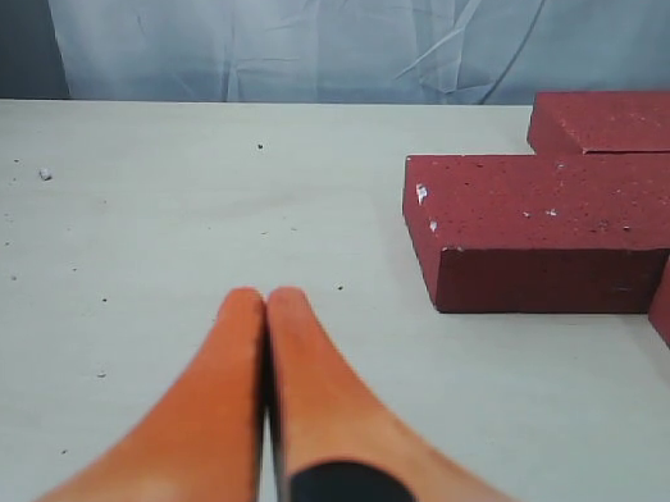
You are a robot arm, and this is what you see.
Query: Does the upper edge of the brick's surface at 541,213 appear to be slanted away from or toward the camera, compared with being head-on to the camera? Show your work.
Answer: Normal (right, down, forward): [0.03, -0.80, -0.60]
Result: Away
